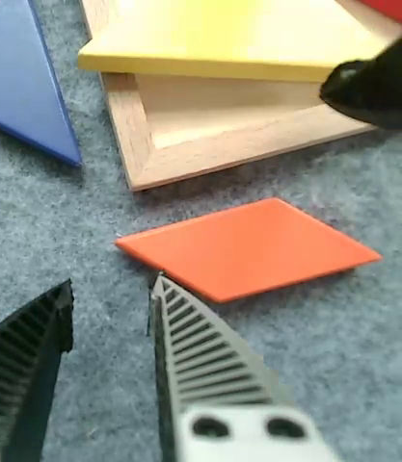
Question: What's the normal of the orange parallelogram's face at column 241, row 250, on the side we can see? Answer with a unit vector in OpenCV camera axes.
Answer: [0.21, -0.12, -0.97]

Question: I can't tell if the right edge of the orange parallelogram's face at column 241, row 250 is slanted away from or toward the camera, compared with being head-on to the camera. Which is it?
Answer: Away.

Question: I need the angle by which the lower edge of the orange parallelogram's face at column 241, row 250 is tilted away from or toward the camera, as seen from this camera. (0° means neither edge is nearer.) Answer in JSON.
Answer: {"direction": "toward", "degrees": 5}

